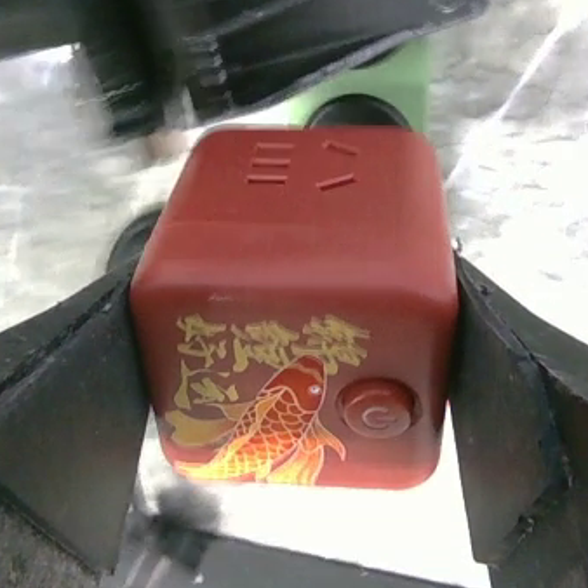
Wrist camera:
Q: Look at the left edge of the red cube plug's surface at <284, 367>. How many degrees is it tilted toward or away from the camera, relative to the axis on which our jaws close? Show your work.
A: Normal (right, down, forward): (-0.11, 0.58, -0.81)
Line between the fingertips: (1.00, 0.01, -0.06)
Result: Away from the camera by 4°
